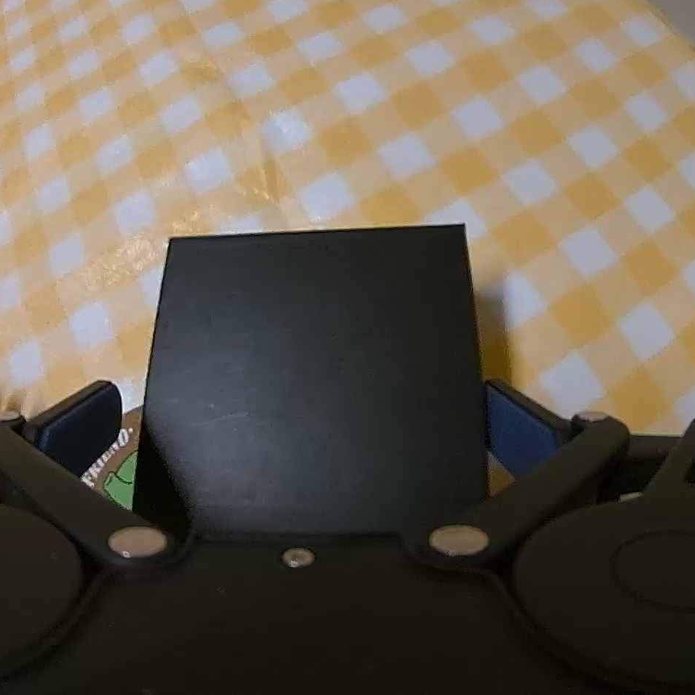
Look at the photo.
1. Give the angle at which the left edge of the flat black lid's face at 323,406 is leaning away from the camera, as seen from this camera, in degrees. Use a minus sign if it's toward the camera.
5
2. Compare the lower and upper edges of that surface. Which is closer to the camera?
the lower edge
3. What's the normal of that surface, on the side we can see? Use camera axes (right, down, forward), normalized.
(-0.05, -0.31, -0.95)
